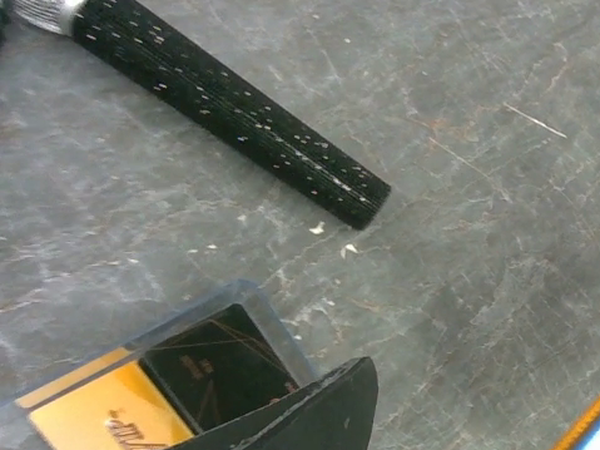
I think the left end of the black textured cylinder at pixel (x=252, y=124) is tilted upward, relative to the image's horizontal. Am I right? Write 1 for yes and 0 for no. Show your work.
Ends: left (x=82, y=7); right (x=378, y=210)
Result: 1
